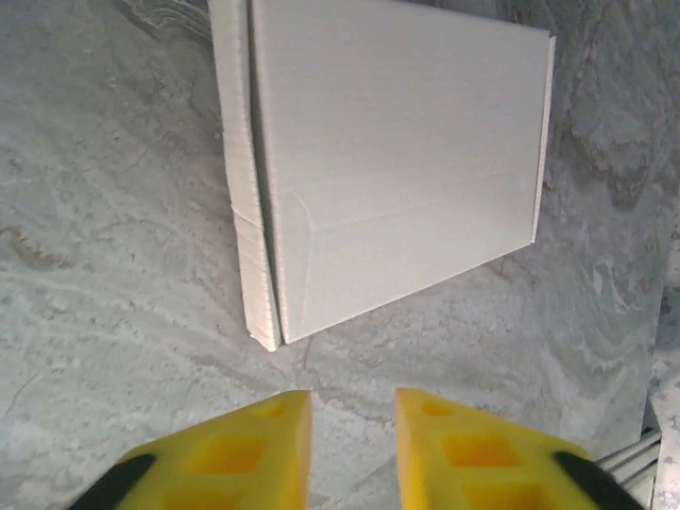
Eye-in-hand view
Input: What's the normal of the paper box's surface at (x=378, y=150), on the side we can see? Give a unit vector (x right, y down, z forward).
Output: x=0.63, y=0.19, z=-0.76
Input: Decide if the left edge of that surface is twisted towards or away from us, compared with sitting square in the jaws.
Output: Towards
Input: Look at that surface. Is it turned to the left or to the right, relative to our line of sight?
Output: Right
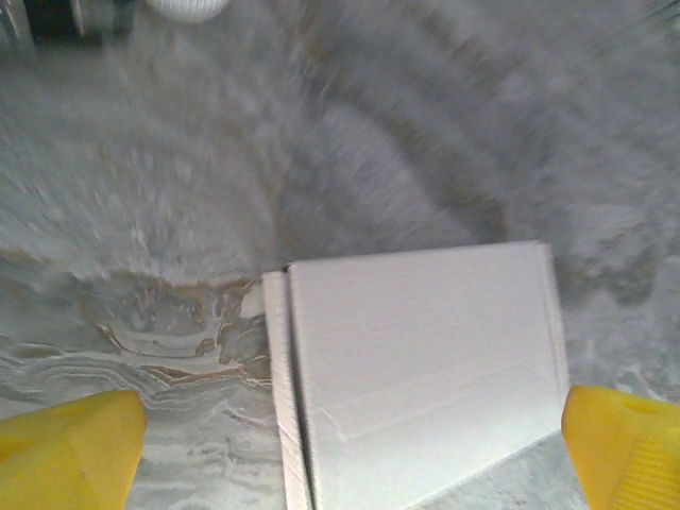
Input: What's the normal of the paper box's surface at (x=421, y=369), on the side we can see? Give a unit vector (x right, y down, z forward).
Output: x=0.51, y=-0.10, z=-0.85
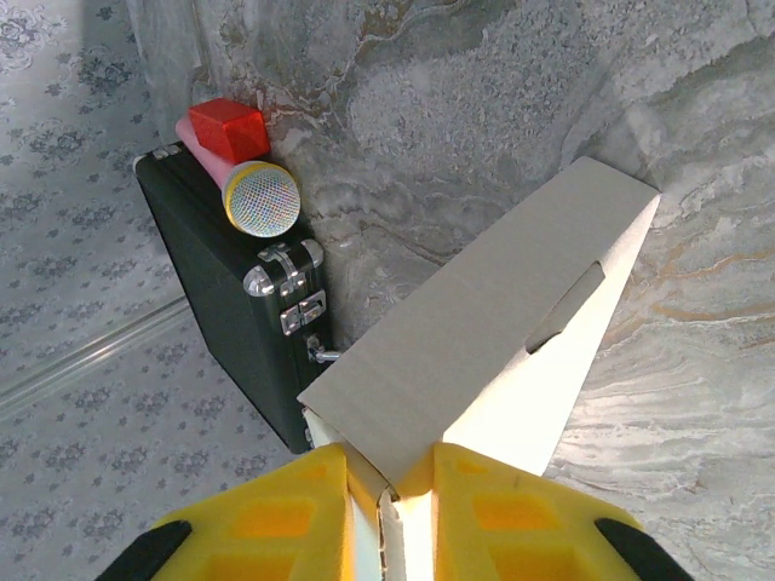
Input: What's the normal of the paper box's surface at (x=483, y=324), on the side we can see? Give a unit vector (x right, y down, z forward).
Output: x=0.03, y=-0.66, z=-0.75
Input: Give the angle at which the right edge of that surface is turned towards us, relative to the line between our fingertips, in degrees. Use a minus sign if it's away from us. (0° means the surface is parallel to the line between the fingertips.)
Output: -3
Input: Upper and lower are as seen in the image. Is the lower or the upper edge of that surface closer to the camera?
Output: Lower
